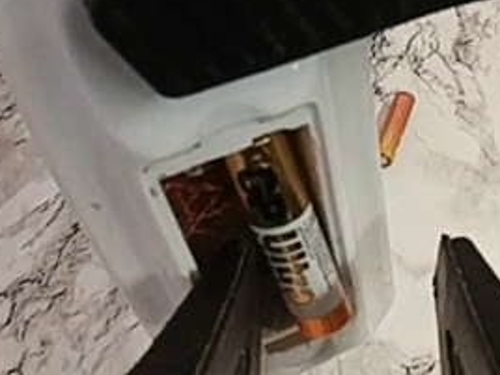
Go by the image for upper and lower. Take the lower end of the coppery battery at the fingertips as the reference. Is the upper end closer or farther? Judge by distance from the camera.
closer

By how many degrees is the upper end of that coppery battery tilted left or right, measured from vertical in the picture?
22 degrees left

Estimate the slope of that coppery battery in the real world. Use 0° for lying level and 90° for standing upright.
57 degrees

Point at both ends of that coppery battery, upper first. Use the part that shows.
(253, 140) and (332, 334)

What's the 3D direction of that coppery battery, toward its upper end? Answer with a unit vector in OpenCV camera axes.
[-0.28, -0.70, -0.65]

